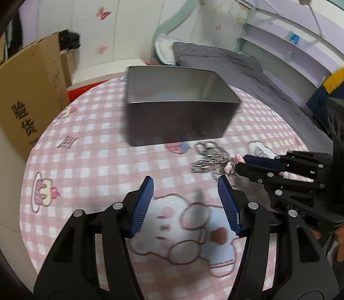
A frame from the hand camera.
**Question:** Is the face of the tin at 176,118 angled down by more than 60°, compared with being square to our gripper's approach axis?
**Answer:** No.

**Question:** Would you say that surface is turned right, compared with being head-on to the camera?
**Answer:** Yes.

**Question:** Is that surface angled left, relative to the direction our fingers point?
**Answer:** No.

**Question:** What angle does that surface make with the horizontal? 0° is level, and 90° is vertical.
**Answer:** 90°.

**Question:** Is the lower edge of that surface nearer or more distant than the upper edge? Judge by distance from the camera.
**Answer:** More distant.

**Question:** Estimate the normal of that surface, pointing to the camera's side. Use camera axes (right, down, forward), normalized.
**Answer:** [0.24, 0.81, -0.54]

